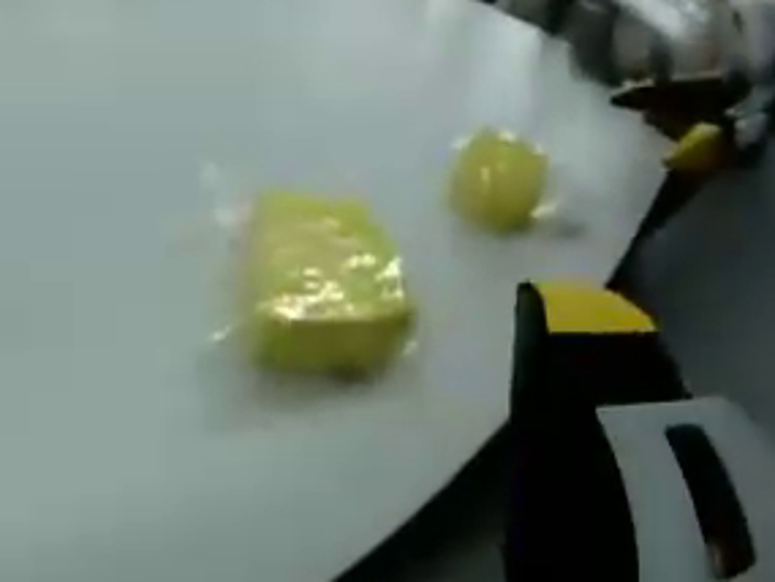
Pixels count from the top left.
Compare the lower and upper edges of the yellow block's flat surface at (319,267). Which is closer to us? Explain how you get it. Normal (right, down, forward): x=0.38, y=-0.64, z=-0.66
Result: the lower edge
